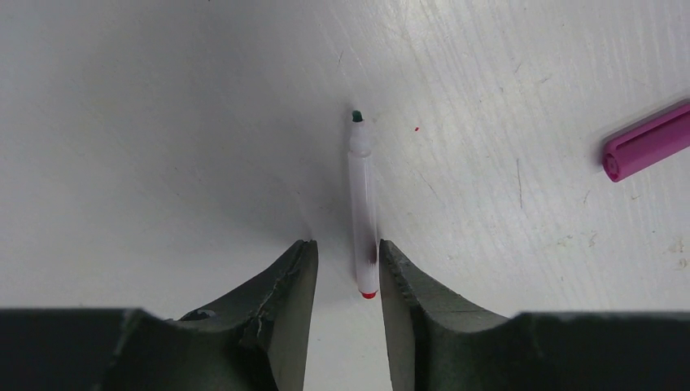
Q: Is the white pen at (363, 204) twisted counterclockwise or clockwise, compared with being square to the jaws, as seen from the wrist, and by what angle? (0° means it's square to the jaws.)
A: counterclockwise by 4°
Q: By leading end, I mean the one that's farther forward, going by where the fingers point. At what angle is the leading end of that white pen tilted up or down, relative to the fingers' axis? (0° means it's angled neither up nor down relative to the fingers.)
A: up by 70°
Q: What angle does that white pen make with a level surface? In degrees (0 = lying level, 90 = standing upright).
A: 1°
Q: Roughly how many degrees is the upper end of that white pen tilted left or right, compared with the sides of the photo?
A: left by 3°
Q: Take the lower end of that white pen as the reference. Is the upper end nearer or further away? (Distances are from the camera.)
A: nearer
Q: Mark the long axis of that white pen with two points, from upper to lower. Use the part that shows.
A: (357, 110) and (368, 298)
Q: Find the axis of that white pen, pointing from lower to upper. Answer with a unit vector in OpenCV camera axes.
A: x=-0.08, y=-0.87, z=-0.49
